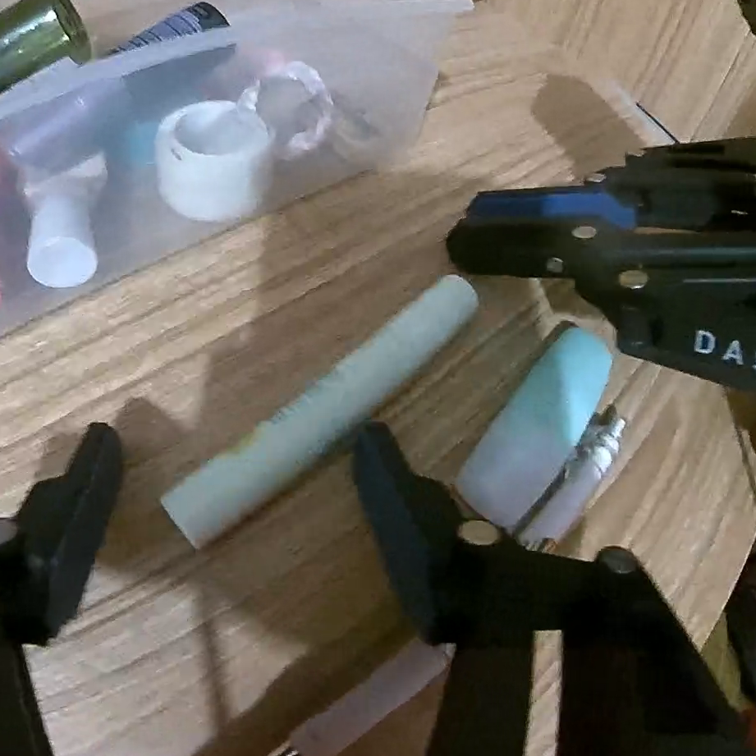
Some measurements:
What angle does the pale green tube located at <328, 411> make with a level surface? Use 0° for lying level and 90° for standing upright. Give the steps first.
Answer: Ends: right <470, 286>; left <177, 526>
Axis, left to right (right, down, forward): (0.66, -0.57, 0.48)
Up: (0.26, -0.44, -0.86)
Result: 0 degrees
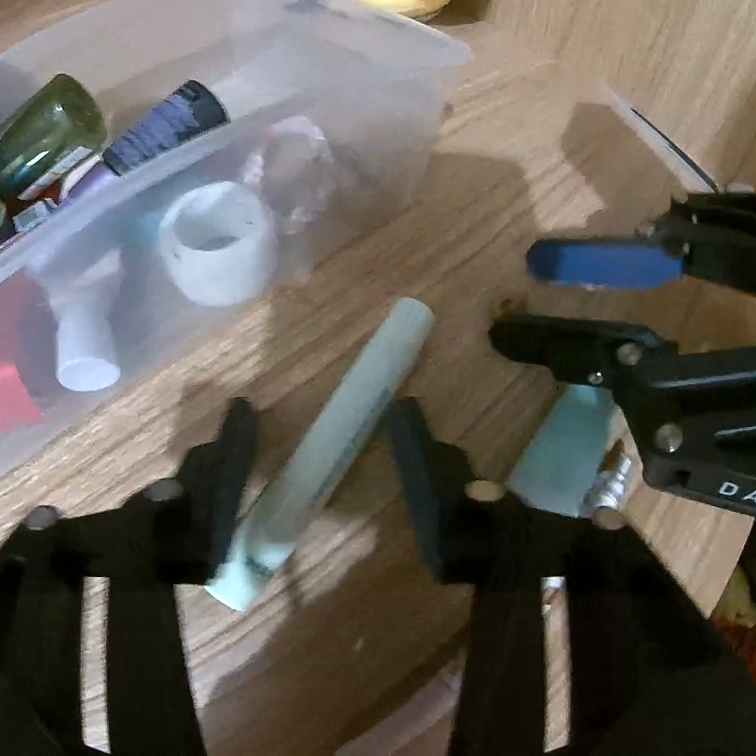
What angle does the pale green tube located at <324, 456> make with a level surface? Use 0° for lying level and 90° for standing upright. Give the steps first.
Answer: Ends: upper <419, 301>; lower <221, 604>
Axis, lower to upper (right, down, forward): (0.47, -0.78, 0.41)
Up: (0.12, -0.36, -0.92)
Result: 2 degrees
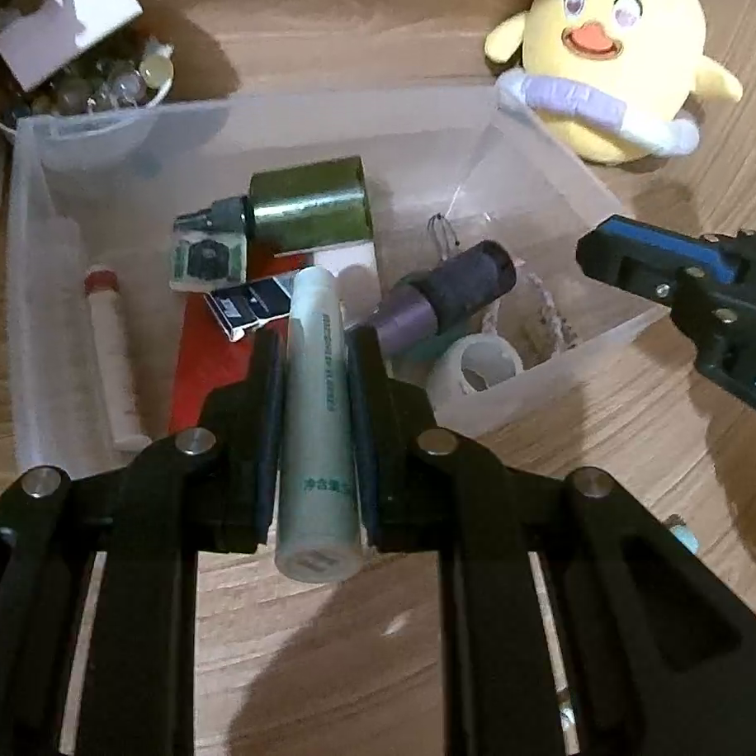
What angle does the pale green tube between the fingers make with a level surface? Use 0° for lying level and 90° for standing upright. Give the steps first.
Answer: Ends: upper <314, 267>; lower <319, 583>
Axis, lower to upper (right, down, forward): (-0.11, -0.70, 0.70)
Up: (0.26, -0.45, -0.86)
Result: 18 degrees
